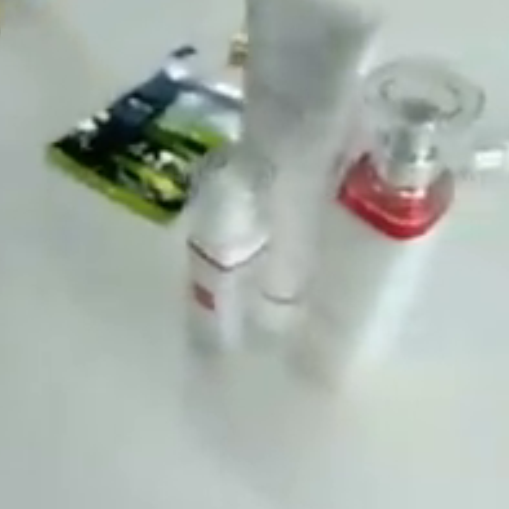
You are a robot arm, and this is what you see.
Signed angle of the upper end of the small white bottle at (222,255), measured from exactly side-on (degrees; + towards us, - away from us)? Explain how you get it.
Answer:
Ends: upper (225,159); lower (220,350)
Axis, lower to upper (right, down, forward): (0.05, -0.71, -0.71)
Result: 47
